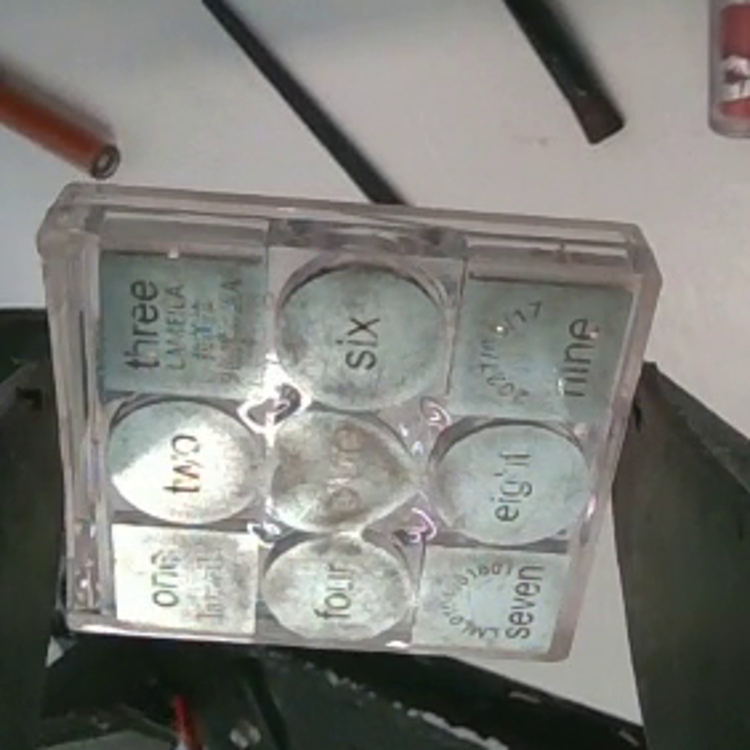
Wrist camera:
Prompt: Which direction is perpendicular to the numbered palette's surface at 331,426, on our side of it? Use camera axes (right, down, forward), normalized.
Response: [-0.01, 0.51, -0.86]

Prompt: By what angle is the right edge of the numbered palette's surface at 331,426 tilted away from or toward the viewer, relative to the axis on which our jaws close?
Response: Toward by 1°.

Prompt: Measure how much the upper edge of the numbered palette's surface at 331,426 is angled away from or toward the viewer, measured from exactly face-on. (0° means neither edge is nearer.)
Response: Toward by 33°.

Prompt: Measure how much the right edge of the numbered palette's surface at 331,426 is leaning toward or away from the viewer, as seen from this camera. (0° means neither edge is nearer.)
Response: Toward by 3°.

